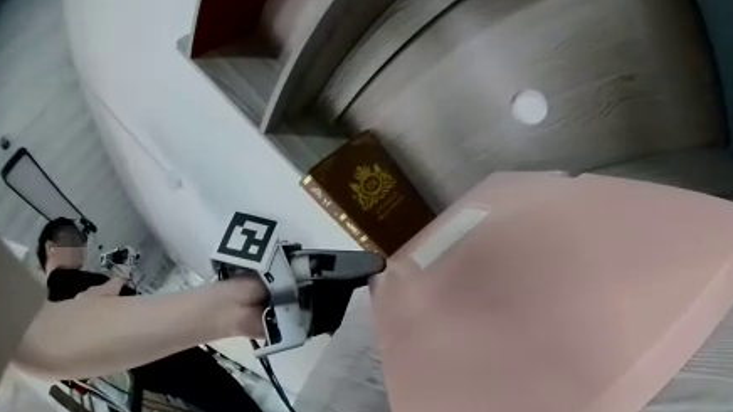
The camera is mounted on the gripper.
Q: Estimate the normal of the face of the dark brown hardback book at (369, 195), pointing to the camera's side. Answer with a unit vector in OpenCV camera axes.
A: (0.47, -0.34, -0.81)
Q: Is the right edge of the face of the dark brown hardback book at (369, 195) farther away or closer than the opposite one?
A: Farther away
